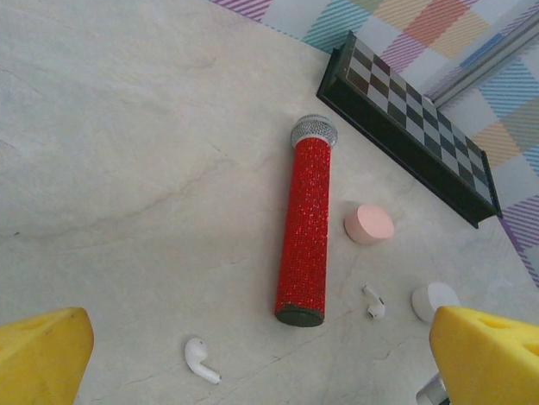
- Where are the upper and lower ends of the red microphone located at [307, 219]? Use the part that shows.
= [315, 114] and [298, 326]
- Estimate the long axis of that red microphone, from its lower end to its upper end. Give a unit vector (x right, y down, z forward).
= (0.13, -0.80, 0.59)
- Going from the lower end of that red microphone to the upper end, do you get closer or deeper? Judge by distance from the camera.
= deeper
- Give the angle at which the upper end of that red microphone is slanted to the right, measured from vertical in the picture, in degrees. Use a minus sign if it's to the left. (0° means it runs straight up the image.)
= 5
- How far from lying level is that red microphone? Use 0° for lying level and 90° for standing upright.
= 2 deg
